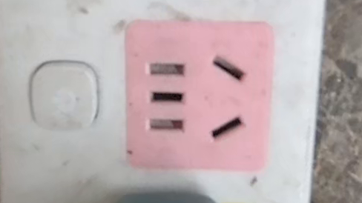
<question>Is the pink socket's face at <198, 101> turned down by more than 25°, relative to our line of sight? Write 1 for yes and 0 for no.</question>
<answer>0</answer>
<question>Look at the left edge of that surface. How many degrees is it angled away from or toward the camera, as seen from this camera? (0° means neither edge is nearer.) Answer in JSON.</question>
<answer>{"direction": "toward", "degrees": 2}</answer>
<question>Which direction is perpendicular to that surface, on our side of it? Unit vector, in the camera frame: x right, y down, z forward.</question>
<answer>(0.01, 0.28, -0.96)</answer>
